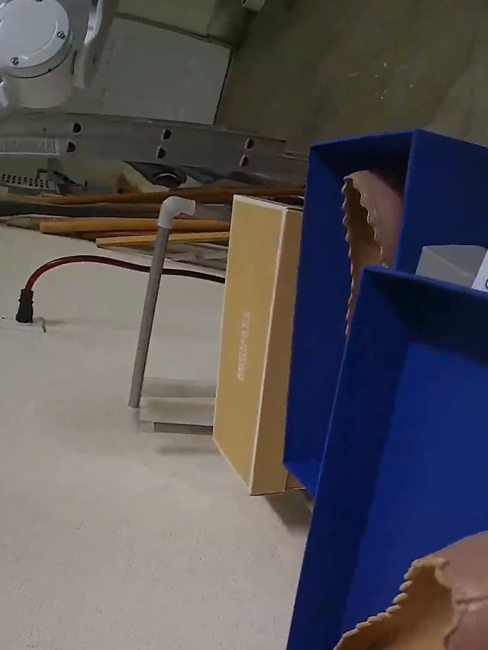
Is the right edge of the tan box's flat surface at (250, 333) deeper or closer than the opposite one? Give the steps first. Normal (right, down, forward): x=-0.94, y=-0.05, z=-0.33
Result: closer
